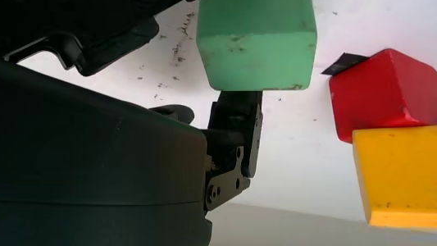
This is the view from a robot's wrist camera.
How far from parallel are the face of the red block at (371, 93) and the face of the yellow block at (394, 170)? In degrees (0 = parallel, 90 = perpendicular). 43°.
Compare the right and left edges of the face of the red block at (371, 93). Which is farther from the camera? Left.
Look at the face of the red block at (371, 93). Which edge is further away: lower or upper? Upper.
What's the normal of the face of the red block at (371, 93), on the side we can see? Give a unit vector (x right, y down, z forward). (-0.85, -0.27, -0.46)
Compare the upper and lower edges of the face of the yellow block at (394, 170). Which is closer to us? Lower.
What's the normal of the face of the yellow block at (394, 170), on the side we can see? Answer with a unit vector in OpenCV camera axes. (-0.27, -0.34, -0.90)
